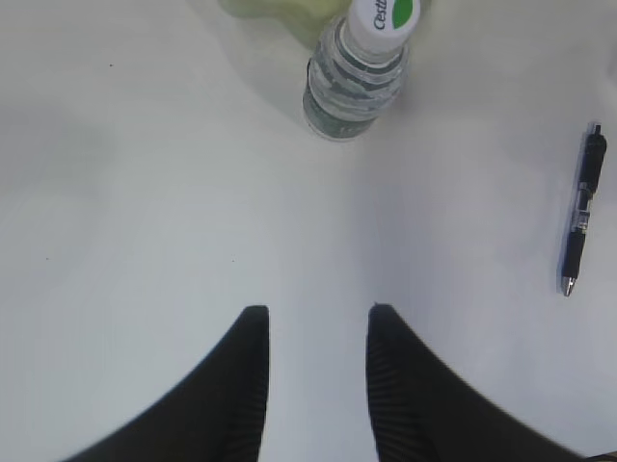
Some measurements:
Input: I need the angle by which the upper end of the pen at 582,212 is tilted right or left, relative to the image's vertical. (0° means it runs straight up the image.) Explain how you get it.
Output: Ends: upper 599,125; lower 564,295
Result: Right by 12 deg
